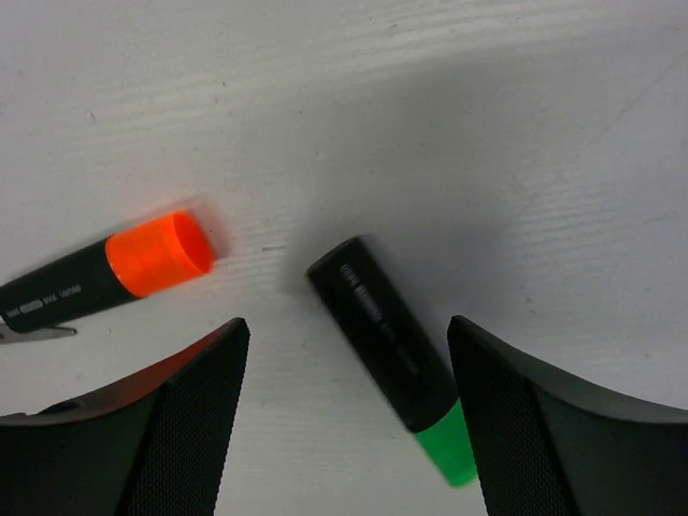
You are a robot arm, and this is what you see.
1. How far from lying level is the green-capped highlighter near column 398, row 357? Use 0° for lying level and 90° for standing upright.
5 degrees
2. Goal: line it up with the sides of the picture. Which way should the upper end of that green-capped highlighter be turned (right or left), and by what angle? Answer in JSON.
{"turn": "right", "degrees": 32}
